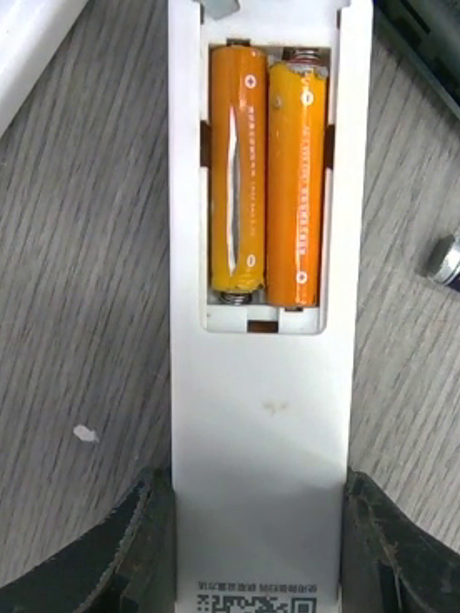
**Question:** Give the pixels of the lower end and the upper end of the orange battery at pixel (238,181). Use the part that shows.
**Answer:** (240,304) and (236,45)

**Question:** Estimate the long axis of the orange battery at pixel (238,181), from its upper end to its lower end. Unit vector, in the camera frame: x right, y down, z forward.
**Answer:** x=0.02, y=1.00, z=0.09

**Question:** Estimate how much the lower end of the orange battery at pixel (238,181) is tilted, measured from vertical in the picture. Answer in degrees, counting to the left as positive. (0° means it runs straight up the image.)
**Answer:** -1

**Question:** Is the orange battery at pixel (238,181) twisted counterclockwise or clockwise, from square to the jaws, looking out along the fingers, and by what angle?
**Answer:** counterclockwise by 1 deg

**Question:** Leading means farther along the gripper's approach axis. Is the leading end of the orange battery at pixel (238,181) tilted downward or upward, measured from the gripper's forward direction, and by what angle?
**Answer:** upward by 53 deg

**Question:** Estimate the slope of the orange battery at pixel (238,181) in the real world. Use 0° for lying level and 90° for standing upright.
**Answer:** 1 deg

